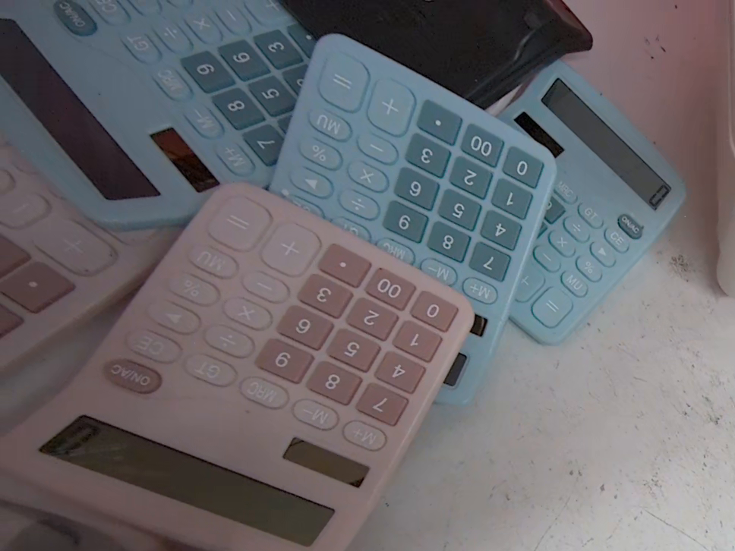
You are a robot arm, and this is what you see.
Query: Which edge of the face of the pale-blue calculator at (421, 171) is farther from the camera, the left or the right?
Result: the left edge
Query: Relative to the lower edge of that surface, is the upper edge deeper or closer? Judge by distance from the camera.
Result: deeper
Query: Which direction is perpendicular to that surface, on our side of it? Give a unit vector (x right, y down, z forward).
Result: [-0.32, -0.11, -0.94]
